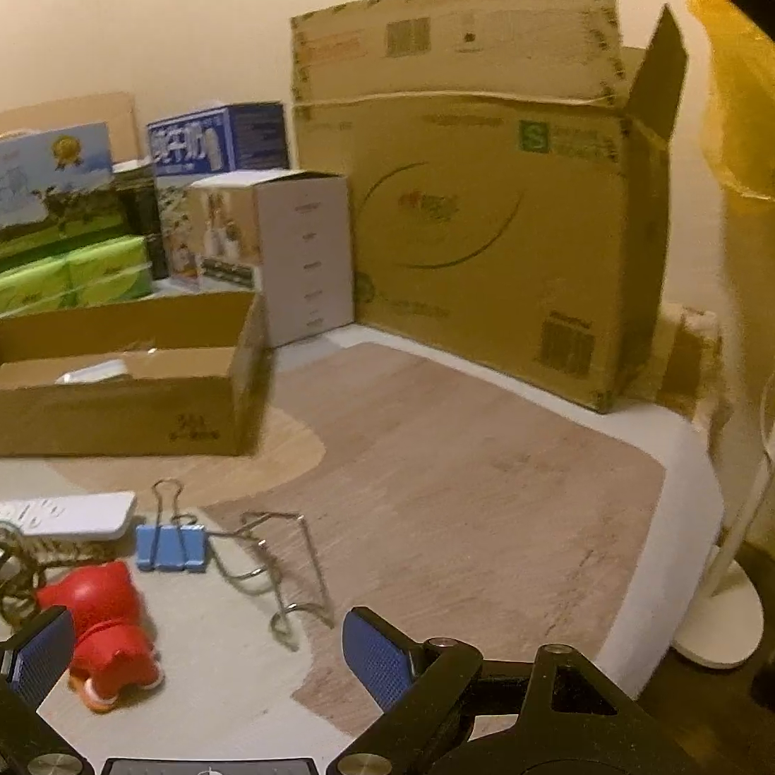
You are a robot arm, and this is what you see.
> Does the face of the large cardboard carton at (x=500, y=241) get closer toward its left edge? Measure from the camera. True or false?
false
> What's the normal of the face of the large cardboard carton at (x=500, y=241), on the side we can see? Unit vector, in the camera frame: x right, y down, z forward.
x=-0.62, y=0.32, z=-0.71
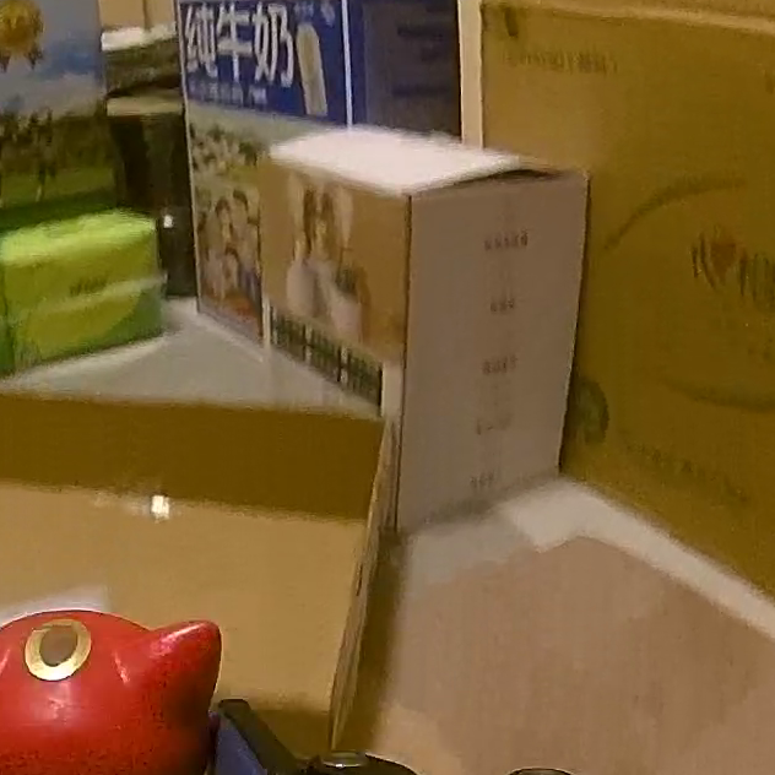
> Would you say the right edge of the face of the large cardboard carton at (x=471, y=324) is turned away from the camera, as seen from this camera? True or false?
true
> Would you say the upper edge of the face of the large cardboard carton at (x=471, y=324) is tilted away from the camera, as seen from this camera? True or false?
false
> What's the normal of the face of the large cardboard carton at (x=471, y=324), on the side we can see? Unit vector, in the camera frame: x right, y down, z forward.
x=0.61, y=0.33, z=-0.72
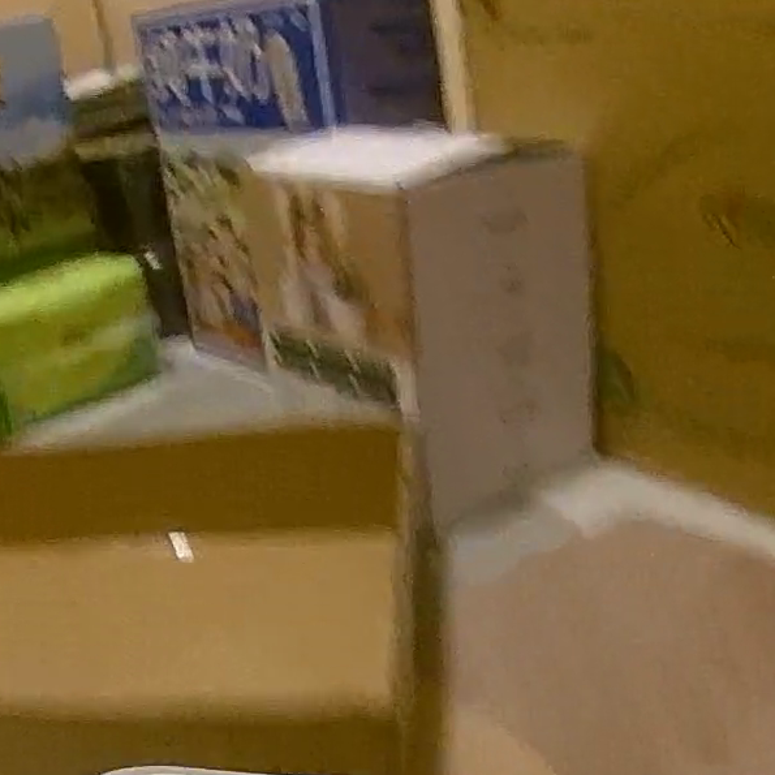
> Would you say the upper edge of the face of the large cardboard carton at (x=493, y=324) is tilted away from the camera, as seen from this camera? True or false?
false
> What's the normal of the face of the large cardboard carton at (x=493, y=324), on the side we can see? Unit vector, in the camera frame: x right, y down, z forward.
x=0.63, y=0.22, z=-0.74
